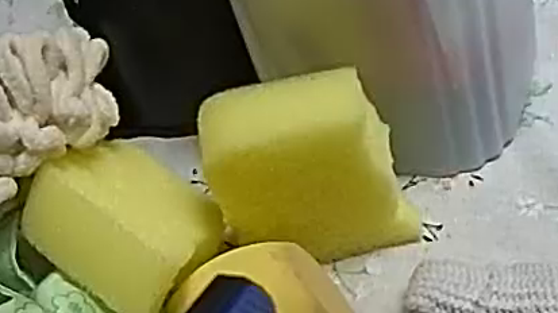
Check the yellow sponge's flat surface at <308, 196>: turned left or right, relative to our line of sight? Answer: right
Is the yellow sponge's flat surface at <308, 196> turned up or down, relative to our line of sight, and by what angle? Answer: 48 degrees down
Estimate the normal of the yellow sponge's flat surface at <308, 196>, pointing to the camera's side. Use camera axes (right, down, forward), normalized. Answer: (0.09, 0.70, -0.71)
